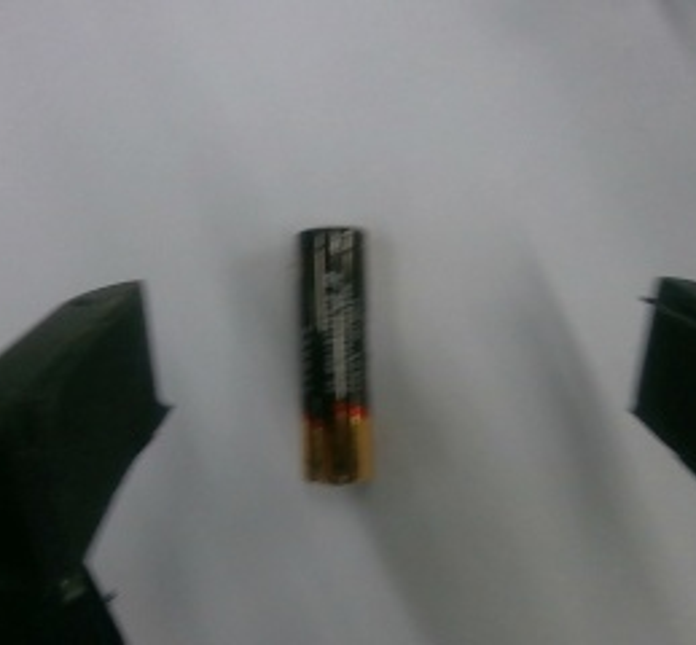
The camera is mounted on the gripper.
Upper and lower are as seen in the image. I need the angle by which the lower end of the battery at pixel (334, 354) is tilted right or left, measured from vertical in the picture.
Right by 2 degrees.
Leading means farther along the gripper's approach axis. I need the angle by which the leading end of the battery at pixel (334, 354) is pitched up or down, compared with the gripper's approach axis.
Up by 74 degrees.
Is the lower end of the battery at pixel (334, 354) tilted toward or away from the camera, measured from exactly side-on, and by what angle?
Away from the camera by 5 degrees.
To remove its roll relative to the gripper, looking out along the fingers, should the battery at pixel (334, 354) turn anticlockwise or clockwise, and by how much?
Turn it clockwise by 3 degrees.
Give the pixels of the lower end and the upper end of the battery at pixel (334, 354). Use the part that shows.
(340, 484) and (329, 227)
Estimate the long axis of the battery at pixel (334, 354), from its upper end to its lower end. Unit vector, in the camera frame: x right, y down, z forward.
x=0.04, y=1.00, z=0.03
